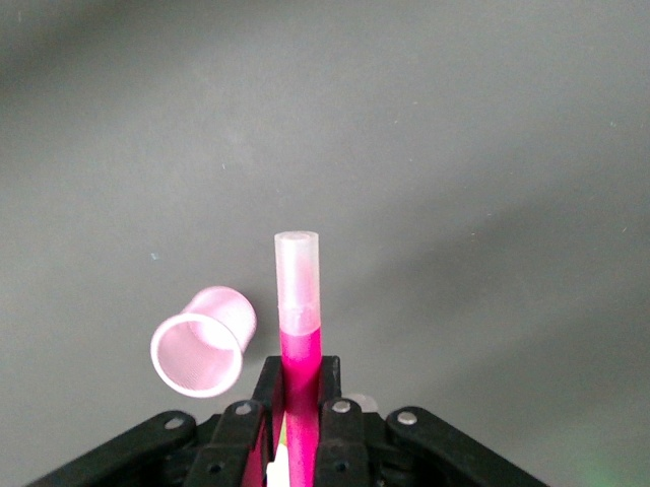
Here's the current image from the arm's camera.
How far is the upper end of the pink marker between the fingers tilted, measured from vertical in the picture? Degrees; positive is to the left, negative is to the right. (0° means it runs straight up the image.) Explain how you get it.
Ends: upper 298,231; lower 303,486
Result: 1
